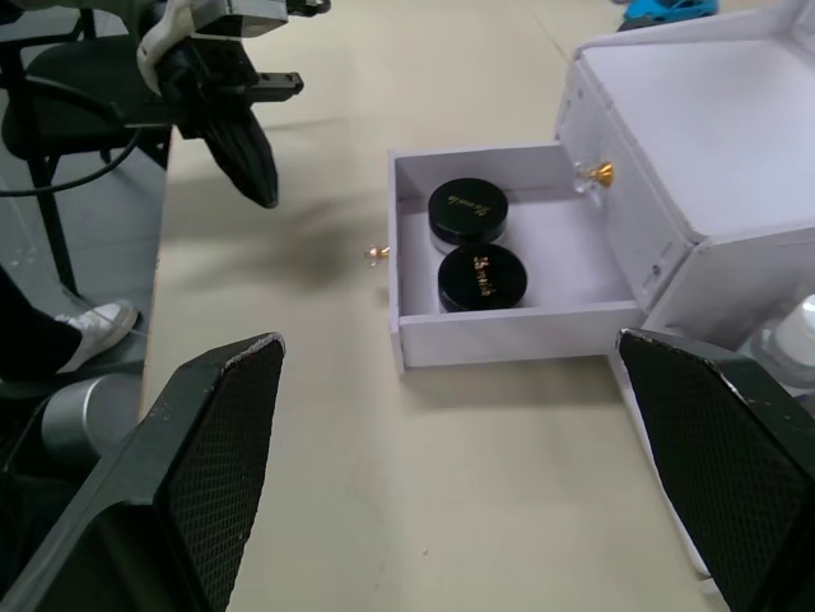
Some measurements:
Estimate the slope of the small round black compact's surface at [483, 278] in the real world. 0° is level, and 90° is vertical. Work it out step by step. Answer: Normal (right, down, forward): [-0.11, -0.54, -0.83]
Up: [-0.02, -0.57, -0.82]
Result: 5°
